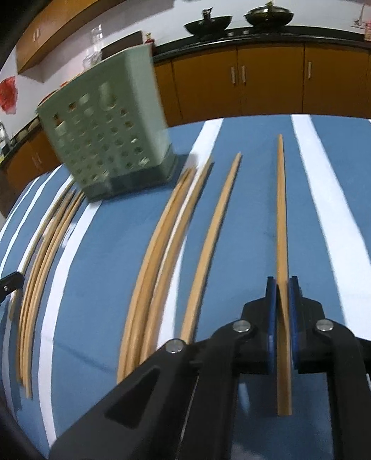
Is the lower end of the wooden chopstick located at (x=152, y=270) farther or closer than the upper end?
closer
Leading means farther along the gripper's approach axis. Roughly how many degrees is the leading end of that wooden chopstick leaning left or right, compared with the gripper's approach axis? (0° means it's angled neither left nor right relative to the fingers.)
left by 1°
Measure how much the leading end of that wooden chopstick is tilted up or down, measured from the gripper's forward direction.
up by 36°
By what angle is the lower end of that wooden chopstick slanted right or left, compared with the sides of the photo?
left by 17°
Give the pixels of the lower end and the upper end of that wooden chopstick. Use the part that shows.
(x=131, y=376) and (x=193, y=167)
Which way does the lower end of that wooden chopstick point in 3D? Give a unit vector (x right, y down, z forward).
[-0.26, 0.77, -0.58]
